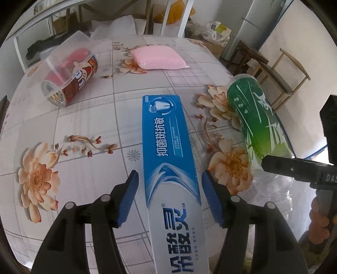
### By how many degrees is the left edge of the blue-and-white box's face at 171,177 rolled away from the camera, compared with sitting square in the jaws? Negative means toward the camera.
-6

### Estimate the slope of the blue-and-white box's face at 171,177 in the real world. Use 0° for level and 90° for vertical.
3 deg.

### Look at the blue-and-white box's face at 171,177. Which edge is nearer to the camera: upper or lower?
Lower.

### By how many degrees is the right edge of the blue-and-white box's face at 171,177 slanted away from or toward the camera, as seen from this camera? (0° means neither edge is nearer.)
Away by 9 deg.

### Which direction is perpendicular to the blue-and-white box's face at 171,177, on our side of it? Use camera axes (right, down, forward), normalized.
[0.13, -0.49, -0.86]

